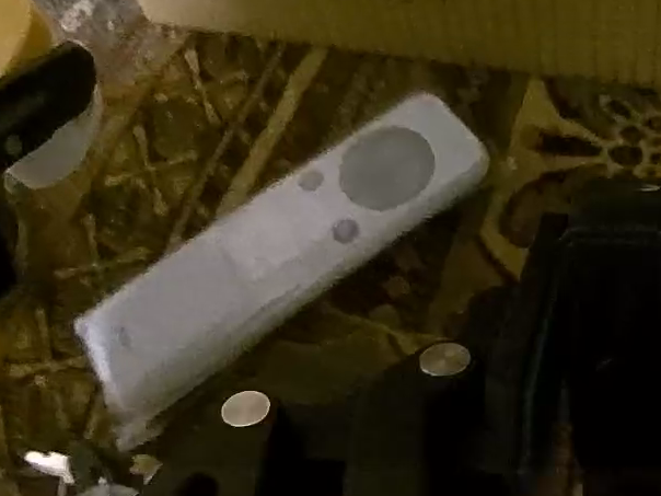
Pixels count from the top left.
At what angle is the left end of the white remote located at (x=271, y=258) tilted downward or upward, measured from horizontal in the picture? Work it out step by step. Ends: left (x=84, y=392); right (x=466, y=123)
Result: downward by 35°
